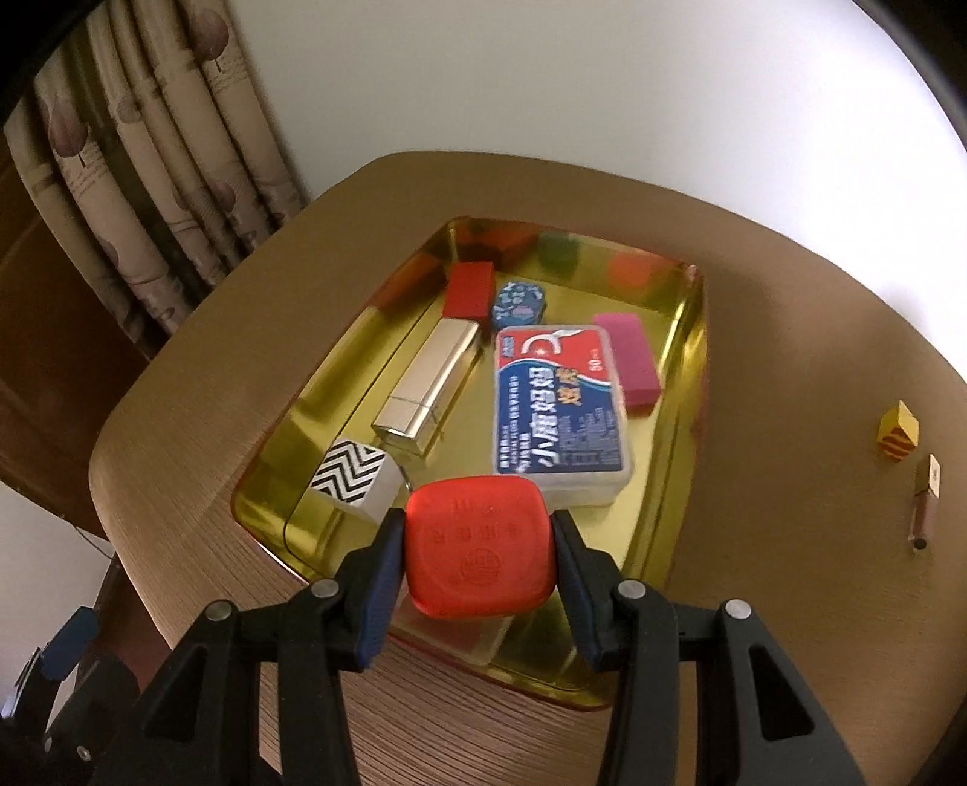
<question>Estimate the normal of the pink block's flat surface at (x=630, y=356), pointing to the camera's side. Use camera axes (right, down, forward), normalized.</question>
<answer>(-0.10, -0.53, -0.84)</answer>
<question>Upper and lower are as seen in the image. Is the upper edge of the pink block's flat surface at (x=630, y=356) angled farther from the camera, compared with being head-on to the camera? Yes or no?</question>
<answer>Yes.</answer>
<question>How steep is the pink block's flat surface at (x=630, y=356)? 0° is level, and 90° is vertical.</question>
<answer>2°.</answer>
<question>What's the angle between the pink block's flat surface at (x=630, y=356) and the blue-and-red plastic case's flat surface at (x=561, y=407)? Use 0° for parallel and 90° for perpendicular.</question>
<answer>3°.</answer>
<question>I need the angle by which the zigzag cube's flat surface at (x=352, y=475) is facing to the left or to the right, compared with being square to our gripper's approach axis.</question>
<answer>Left by 9°.</answer>
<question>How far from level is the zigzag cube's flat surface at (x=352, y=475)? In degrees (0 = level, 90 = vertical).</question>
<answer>2°.</answer>
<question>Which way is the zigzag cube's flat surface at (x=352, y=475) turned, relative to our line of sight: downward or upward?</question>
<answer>Up.</answer>
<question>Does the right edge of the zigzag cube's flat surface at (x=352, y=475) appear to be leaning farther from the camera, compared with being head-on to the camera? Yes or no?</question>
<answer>No.</answer>
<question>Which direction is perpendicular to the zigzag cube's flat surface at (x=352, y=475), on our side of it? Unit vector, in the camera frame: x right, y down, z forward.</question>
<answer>(-0.10, -0.53, -0.84)</answer>
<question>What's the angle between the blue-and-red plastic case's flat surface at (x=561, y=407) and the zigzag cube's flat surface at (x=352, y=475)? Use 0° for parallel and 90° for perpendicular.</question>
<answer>3°.</answer>
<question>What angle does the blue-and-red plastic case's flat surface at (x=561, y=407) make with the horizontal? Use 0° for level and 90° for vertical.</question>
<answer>2°.</answer>
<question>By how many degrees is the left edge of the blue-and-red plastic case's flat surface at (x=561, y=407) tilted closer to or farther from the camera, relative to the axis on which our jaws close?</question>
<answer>Farther by 5°.</answer>
